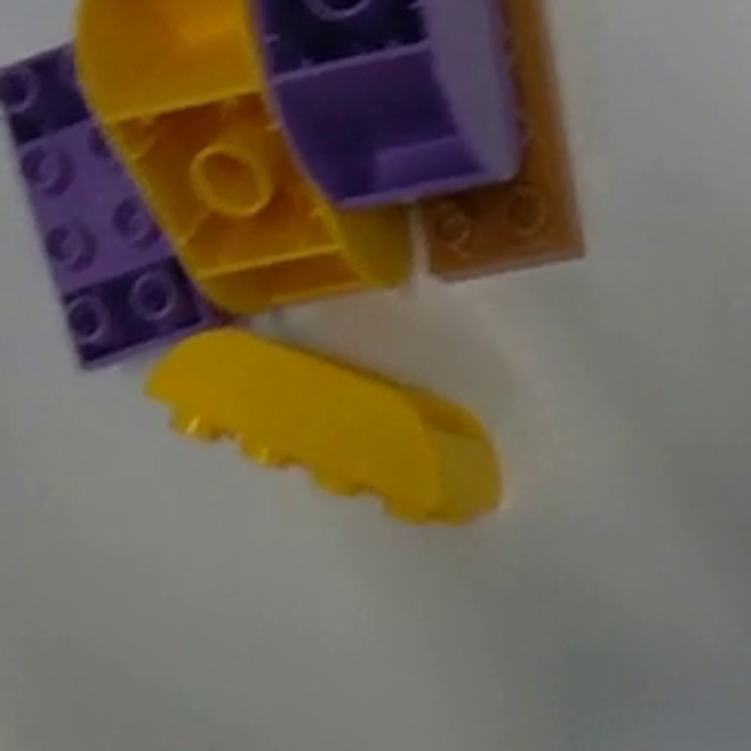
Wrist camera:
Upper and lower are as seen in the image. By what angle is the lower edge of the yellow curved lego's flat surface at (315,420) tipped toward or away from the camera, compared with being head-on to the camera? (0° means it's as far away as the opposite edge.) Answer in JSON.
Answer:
{"direction": "toward", "degrees": 2}
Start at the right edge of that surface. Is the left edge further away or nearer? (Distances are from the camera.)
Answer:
Further away
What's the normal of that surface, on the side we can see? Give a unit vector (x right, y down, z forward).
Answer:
x=-0.45, y=-0.06, z=-0.89
